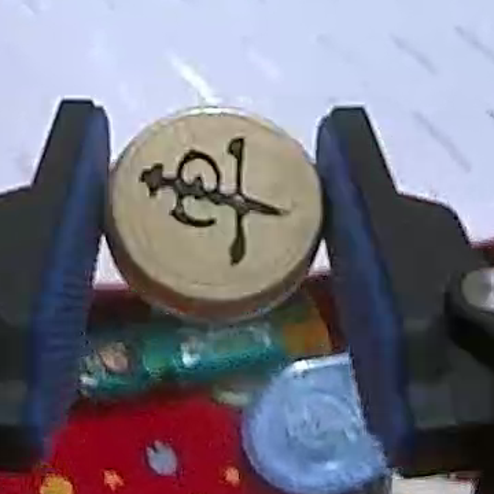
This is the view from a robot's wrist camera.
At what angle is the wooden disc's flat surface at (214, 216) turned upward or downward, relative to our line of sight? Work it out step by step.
Normal (right, down, forward): [0.07, -0.21, -0.98]
Result: Up by 14°
